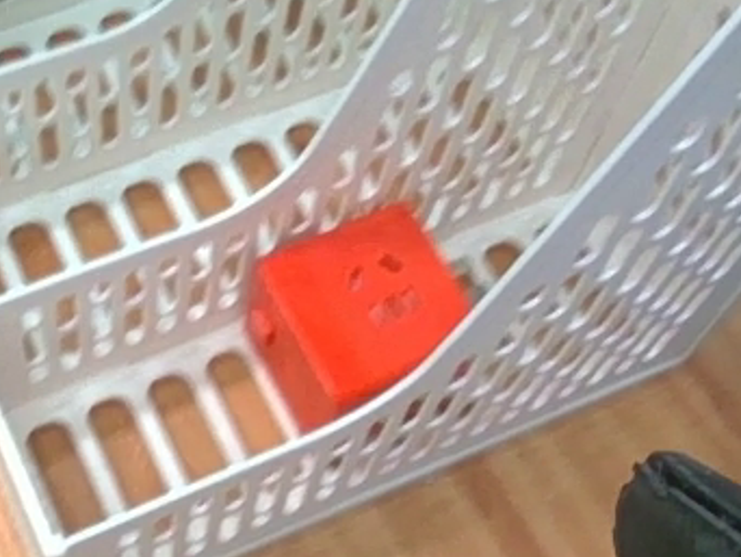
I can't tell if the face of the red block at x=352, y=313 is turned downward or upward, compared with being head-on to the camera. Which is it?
upward
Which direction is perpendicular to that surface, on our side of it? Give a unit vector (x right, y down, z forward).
[0.12, -0.43, -0.89]
